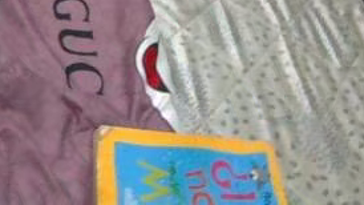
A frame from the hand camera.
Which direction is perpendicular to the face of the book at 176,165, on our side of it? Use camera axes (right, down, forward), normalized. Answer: x=0.44, y=-0.45, z=-0.78
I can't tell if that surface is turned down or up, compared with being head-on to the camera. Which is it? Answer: Up.
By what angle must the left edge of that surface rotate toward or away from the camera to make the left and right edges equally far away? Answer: Turn it 28° away from the camera.
